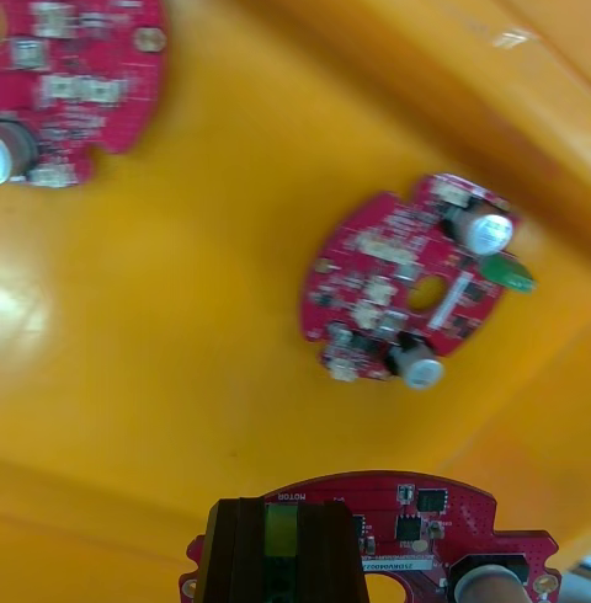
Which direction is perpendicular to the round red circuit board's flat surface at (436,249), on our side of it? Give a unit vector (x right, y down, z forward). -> x=0.28, y=0.56, z=-0.78
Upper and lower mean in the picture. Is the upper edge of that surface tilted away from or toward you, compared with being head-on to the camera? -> toward me
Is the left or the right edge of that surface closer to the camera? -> the left edge
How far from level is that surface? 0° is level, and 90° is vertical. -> 10 degrees
